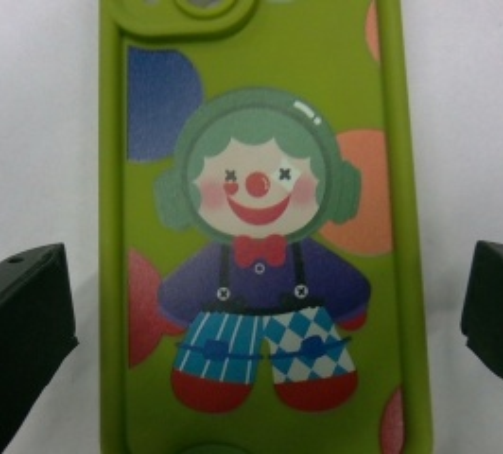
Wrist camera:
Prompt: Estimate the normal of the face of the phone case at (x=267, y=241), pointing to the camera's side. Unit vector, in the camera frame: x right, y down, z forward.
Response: [0.01, -0.09, -1.00]

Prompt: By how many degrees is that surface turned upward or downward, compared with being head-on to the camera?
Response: Upward by 3°.

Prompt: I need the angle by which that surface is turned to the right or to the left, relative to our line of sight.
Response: To the right by 3°.

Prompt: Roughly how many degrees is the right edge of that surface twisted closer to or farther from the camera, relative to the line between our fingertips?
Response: Closer to the camera by 2°.

